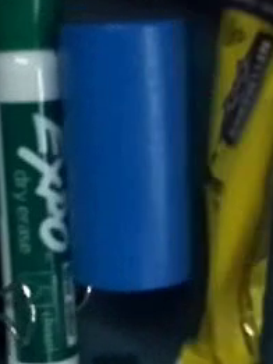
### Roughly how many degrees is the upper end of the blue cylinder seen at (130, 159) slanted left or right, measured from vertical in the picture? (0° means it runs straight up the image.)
left by 2°

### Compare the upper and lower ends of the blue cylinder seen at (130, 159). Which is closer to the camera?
upper

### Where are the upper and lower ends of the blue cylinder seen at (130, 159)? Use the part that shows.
(126, 19) and (133, 293)

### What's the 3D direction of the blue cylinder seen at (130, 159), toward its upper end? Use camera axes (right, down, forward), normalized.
(-0.03, -0.98, -0.21)

